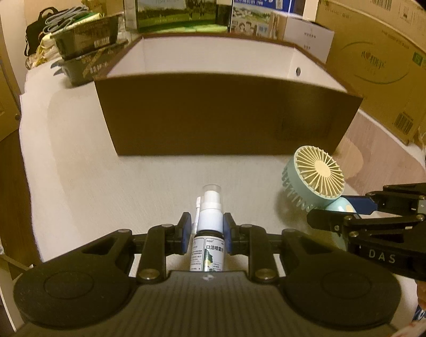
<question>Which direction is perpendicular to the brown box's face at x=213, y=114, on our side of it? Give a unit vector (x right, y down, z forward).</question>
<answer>x=0.08, y=0.77, z=-0.63</answer>
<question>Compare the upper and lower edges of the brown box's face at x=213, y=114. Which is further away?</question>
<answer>Lower.</answer>
